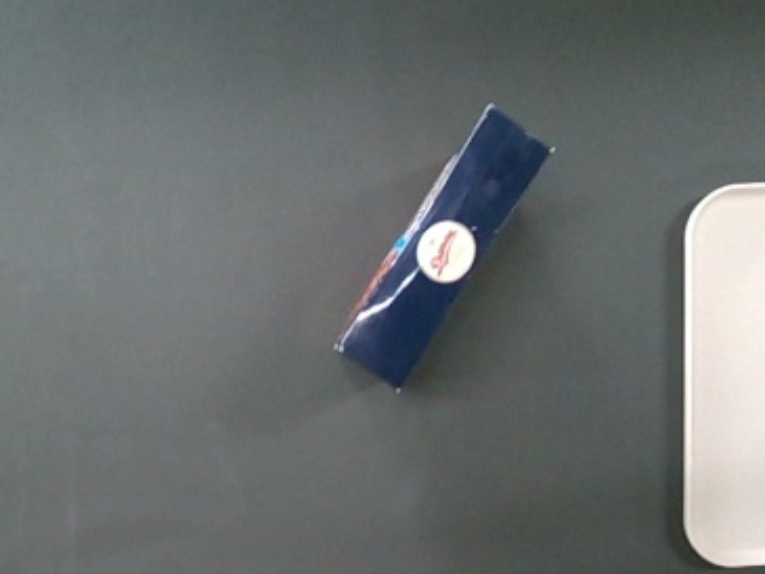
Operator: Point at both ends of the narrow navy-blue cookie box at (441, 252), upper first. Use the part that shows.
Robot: (521, 124) and (367, 369)
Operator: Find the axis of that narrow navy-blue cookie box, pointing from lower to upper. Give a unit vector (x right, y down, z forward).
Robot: (0.53, -0.85, -0.04)
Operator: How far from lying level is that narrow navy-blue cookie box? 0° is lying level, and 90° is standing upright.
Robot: 8 deg.
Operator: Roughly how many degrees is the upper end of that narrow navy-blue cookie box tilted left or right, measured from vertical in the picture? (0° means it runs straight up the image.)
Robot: 32 deg right.
